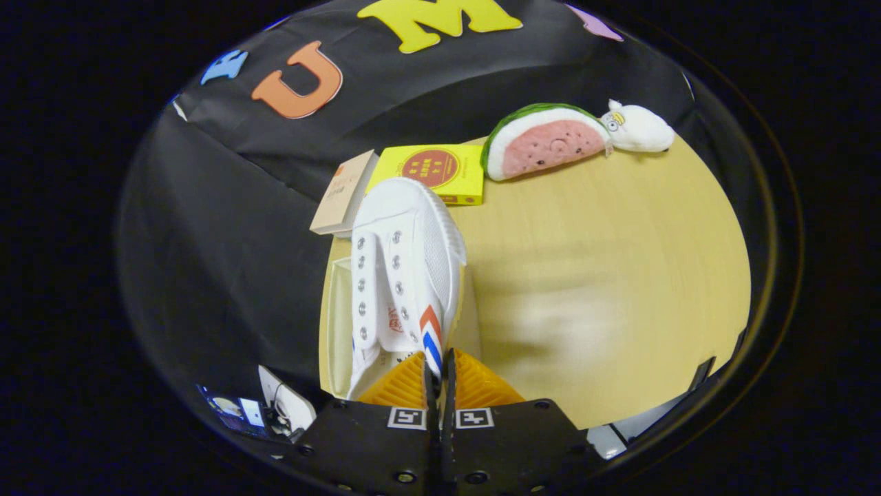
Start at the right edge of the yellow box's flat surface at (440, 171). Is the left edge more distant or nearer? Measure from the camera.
More distant.
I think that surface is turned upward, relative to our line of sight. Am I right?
Yes.
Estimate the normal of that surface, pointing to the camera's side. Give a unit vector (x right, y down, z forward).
[-0.16, -0.32, -0.93]
